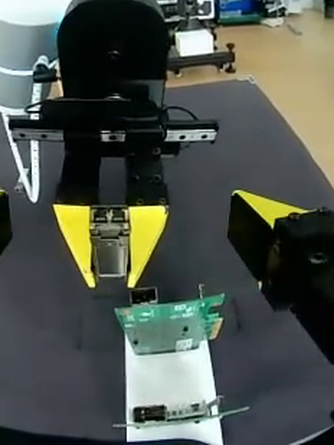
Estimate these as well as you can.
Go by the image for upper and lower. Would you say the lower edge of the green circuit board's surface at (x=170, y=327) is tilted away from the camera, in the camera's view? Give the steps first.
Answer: Normal (right, down, forward): (0.13, 0.76, -0.64)
Result: Yes
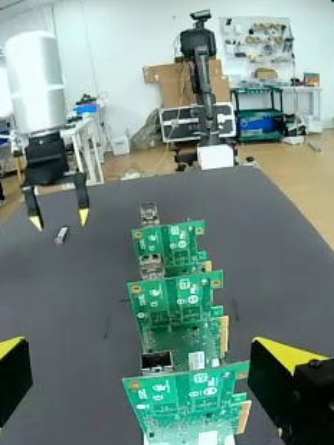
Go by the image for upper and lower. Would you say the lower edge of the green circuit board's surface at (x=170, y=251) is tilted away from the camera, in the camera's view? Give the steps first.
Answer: Normal (right, down, forward): (0.06, 0.49, -0.87)
Result: Yes
